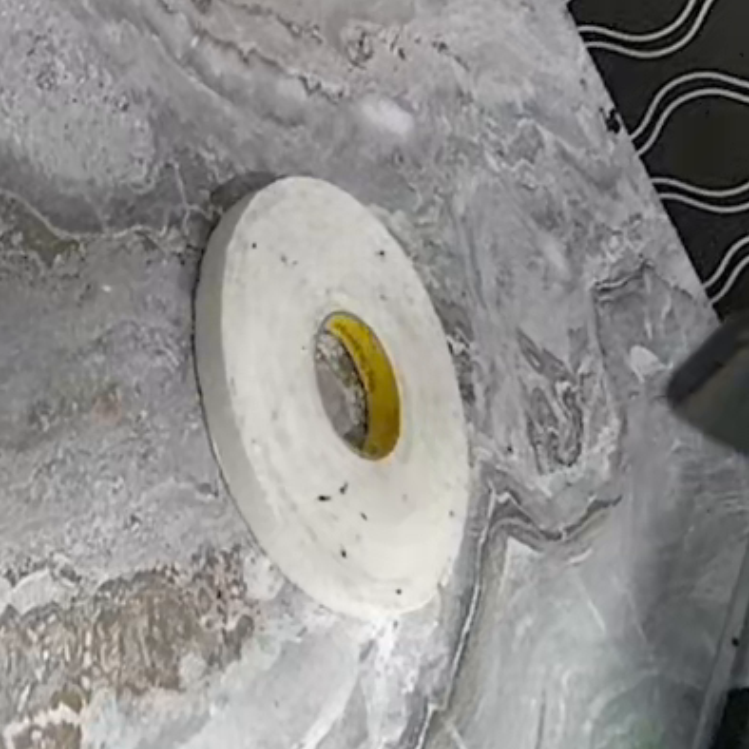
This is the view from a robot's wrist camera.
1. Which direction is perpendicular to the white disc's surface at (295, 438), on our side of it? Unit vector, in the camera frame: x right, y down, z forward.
(0.82, -0.25, -0.52)
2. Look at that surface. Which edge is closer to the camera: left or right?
The left edge.
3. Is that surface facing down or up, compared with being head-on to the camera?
Up.
